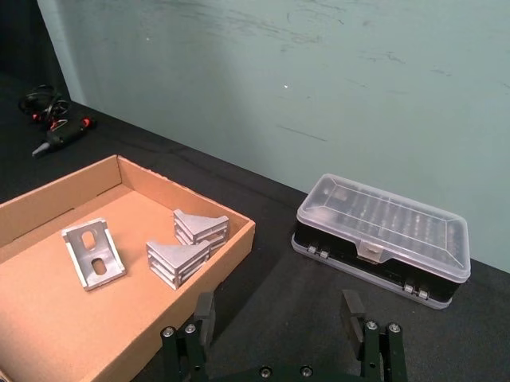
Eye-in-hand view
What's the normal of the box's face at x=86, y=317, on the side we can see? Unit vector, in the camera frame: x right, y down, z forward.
x=0.10, y=-0.81, z=-0.57

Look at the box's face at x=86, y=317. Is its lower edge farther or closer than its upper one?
closer

